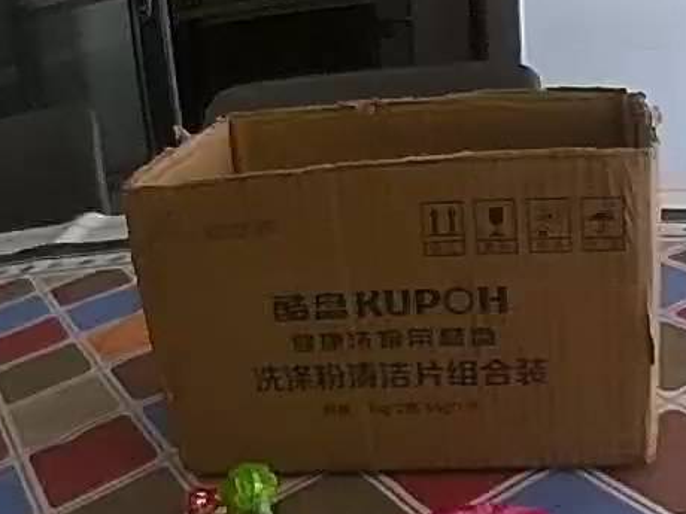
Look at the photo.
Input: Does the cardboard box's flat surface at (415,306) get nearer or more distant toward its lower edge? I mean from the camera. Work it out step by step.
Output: Normal (right, down, forward): x=-0.23, y=0.37, z=-0.90
Result: more distant
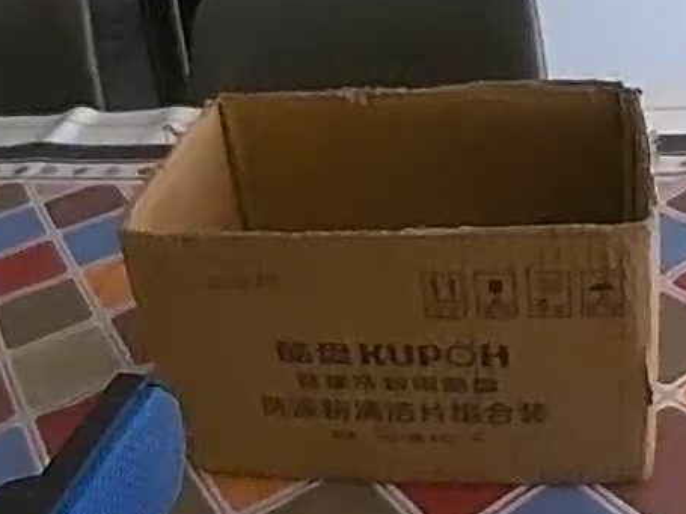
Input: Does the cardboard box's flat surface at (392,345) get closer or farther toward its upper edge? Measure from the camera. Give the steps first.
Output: Normal (right, down, forward): x=-0.22, y=0.56, z=-0.80
Result: closer
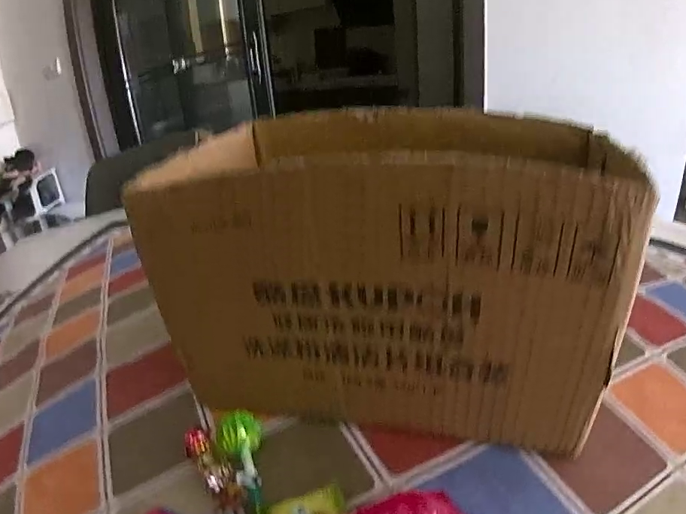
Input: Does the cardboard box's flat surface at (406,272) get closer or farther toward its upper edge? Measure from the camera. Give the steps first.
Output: Normal (right, down, forward): x=-0.31, y=0.46, z=-0.83
Result: closer
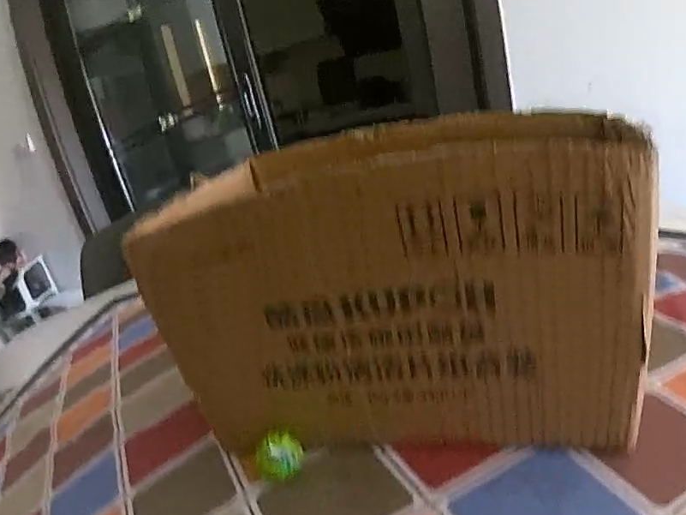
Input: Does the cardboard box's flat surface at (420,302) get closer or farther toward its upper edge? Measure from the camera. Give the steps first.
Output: Normal (right, down, forward): x=-0.31, y=0.40, z=-0.86
Result: closer
